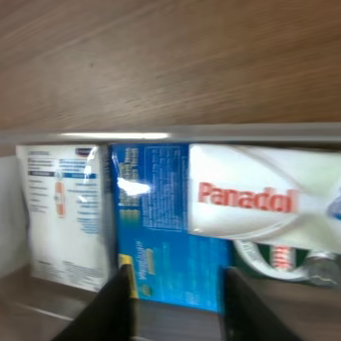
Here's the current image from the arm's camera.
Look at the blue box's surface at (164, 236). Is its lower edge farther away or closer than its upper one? farther away
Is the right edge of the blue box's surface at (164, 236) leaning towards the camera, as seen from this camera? yes
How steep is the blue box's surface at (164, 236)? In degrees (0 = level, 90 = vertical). 2°
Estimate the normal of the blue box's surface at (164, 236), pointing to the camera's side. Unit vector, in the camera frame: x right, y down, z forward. x=-0.38, y=0.17, z=-0.91
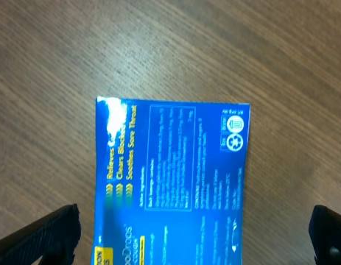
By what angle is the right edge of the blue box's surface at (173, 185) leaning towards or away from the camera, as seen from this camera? towards by 3°
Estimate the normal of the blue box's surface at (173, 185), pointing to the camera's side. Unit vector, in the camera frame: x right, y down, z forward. x=-0.06, y=-0.02, z=-1.00
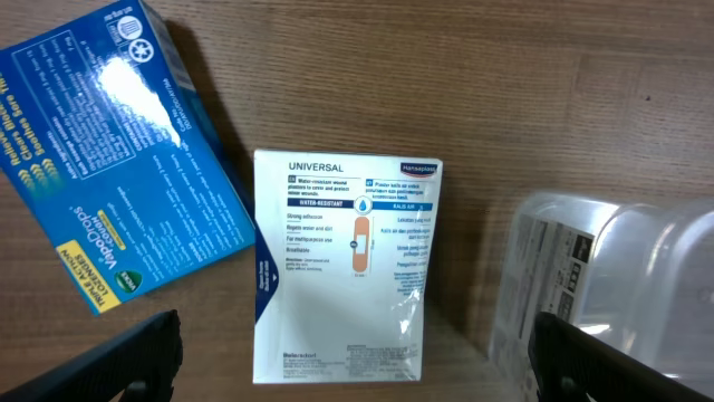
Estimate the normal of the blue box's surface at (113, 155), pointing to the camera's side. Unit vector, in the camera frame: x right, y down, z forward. x=0.13, y=0.14, z=-0.98
